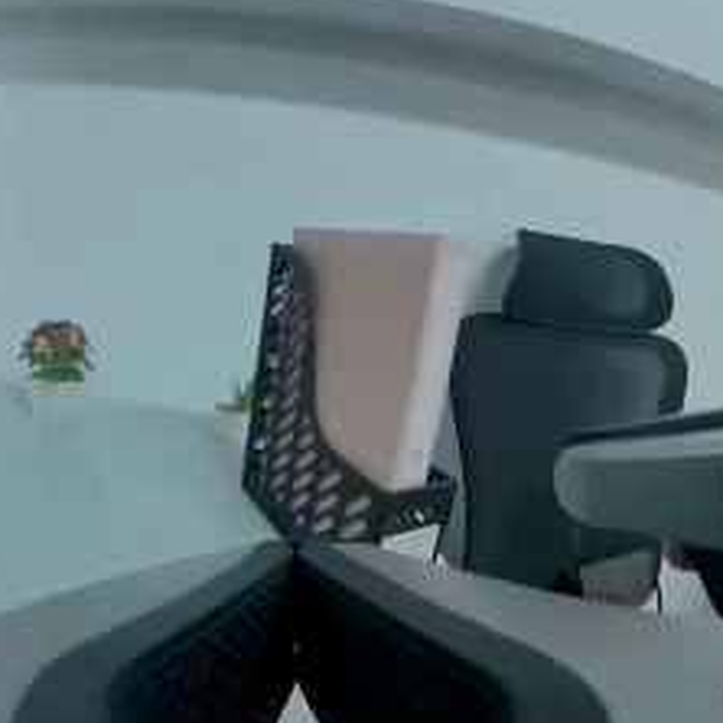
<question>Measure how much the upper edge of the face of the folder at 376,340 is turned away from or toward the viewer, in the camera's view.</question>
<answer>3° away from the viewer</answer>
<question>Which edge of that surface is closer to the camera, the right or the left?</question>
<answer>the right edge</answer>
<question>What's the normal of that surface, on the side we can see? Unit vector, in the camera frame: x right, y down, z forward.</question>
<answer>[-0.79, -0.01, -0.61]</answer>
